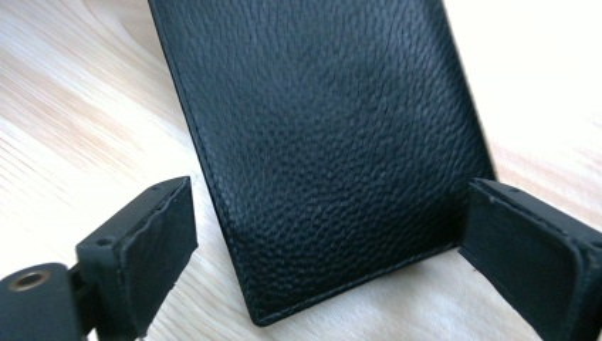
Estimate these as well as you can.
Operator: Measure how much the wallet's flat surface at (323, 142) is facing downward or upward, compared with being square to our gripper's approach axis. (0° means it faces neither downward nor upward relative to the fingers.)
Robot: up by 27 degrees
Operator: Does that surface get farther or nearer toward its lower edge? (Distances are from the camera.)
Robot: nearer
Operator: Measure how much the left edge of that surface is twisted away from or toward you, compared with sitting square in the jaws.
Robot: toward by 3 degrees
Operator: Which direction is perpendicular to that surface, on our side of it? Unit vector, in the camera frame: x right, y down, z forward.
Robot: [0.06, -0.15, -0.99]
